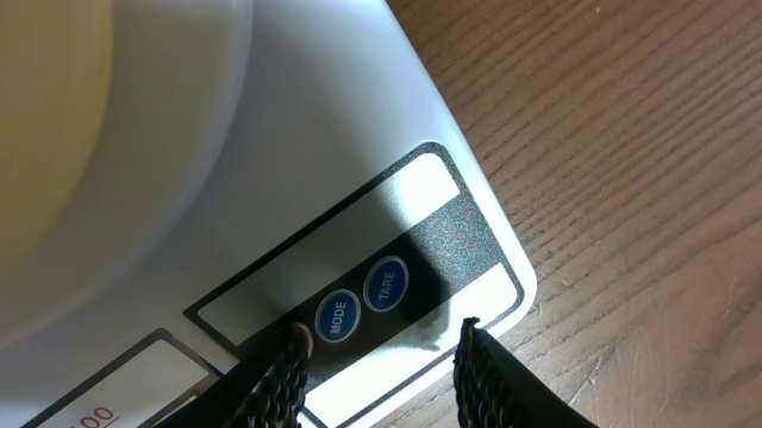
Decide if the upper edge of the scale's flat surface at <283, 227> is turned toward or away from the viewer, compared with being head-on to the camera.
toward the viewer

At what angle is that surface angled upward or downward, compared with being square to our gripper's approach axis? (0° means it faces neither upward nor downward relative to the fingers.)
8° upward

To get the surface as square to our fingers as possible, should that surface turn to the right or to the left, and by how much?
turn it 14° to the left

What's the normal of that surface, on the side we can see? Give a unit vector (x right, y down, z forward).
x=0.23, y=0.31, z=-0.92

